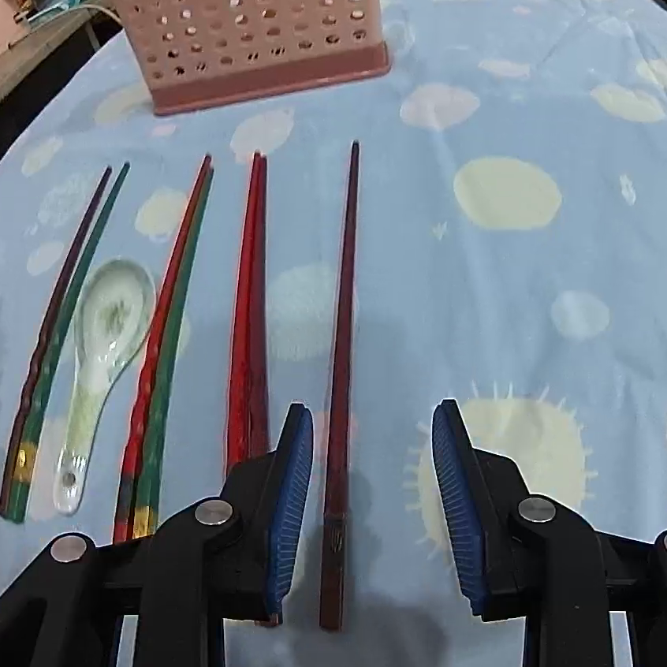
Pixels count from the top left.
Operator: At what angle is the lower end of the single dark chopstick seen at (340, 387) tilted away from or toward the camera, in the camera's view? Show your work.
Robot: Ends: lower (331, 631); upper (355, 141)
Axis, upper to lower (right, down, forward): [-0.06, 0.85, -0.53]
Result: 34 deg toward
